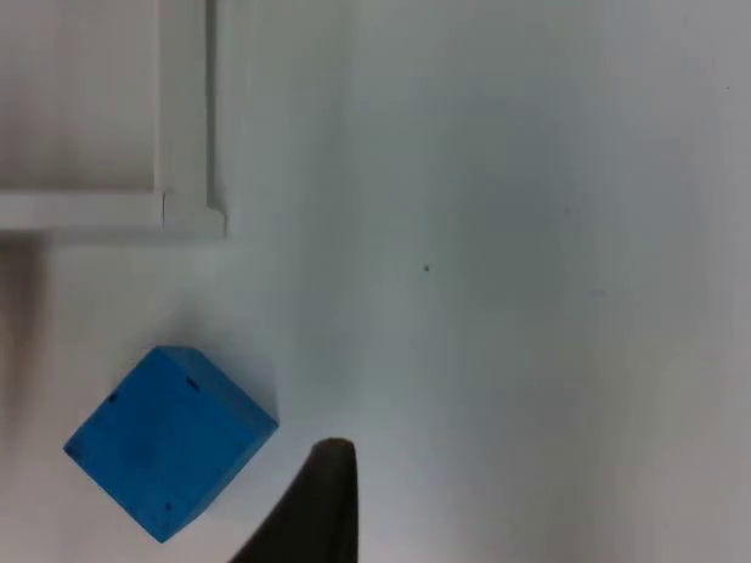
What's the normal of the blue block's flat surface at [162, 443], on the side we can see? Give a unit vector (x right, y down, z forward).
[-0.05, -0.11, -0.99]
